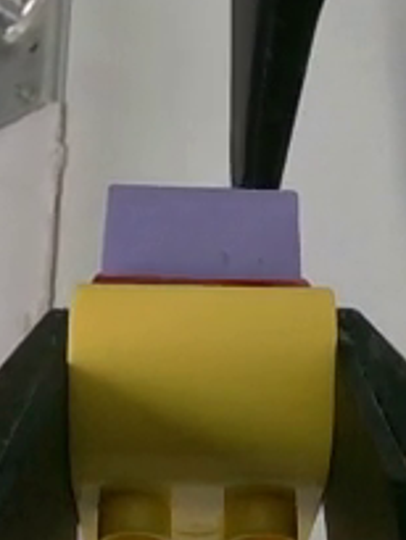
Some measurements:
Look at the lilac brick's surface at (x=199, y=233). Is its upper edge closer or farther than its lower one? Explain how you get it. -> Normal (right, down, forward): [0.05, -0.52, -0.85]
Result: Farther
